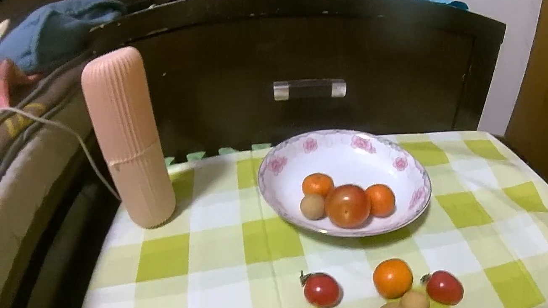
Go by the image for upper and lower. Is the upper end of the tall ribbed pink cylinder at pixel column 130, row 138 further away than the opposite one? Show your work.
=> Ends: upper column 113, row 51; lower column 157, row 225
Axis, lower to upper (right, down, forward): (-0.02, -0.86, -0.50)
Result: No.
